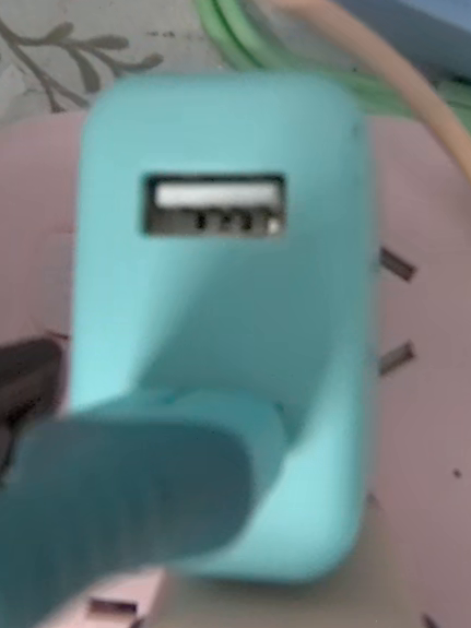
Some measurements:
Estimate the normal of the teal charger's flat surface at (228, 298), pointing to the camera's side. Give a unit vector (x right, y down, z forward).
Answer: (-0.16, 0.10, -0.98)
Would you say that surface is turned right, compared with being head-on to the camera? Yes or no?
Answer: no
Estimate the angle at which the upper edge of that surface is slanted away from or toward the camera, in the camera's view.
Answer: 5° toward
